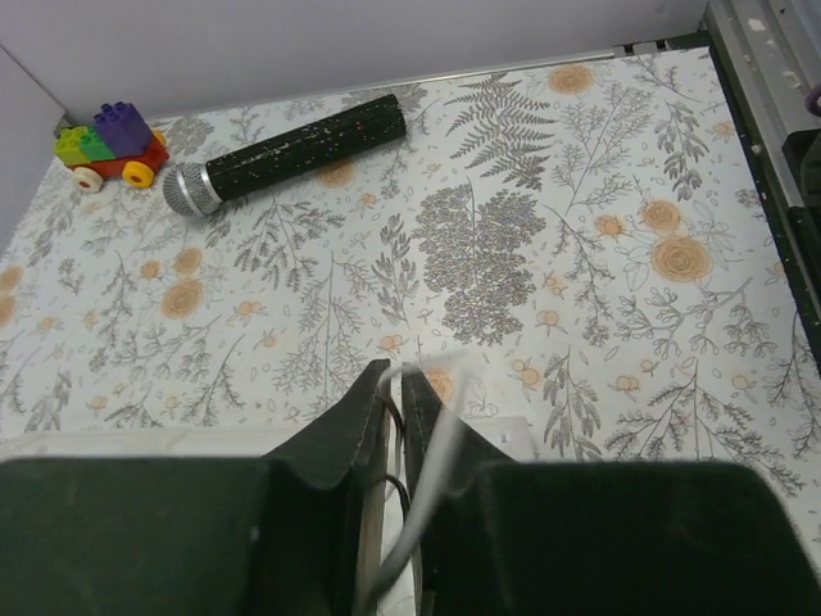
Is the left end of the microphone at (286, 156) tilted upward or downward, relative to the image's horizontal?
down

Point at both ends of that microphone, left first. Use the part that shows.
(166, 202) and (401, 112)

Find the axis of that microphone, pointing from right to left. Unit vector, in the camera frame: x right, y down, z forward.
(-0.93, 0.36, -0.05)

